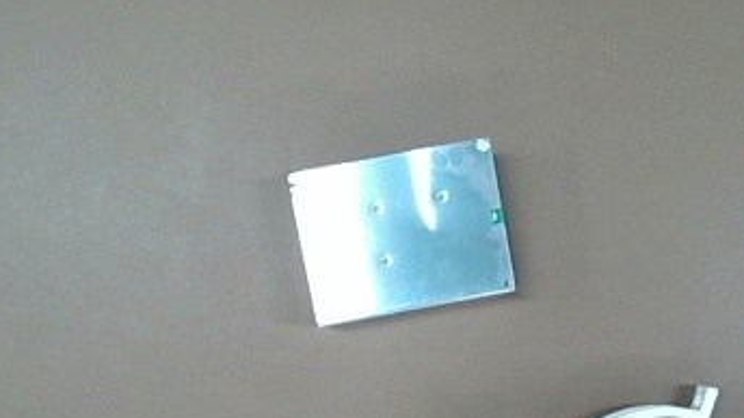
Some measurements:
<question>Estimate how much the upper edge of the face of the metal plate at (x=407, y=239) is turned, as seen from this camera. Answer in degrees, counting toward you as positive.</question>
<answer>-2</answer>
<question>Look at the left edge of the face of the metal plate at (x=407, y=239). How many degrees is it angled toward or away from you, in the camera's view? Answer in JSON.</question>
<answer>{"direction": "none", "degrees": 0}</answer>
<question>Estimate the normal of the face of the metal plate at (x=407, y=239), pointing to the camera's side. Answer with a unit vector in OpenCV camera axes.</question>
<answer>(-0.03, -0.06, -1.00)</answer>
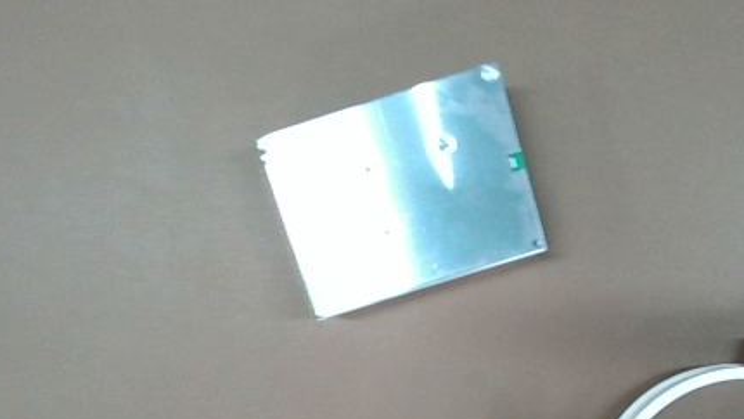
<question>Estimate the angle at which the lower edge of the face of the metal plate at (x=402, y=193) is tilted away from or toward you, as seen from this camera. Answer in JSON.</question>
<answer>{"direction": "toward", "degrees": 4}</answer>
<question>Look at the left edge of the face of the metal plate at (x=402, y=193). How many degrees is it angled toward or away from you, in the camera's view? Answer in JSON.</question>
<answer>{"direction": "away", "degrees": 3}</answer>
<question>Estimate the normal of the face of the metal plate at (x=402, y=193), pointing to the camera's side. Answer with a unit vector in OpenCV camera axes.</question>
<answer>(-0.09, -0.04, -1.00)</answer>
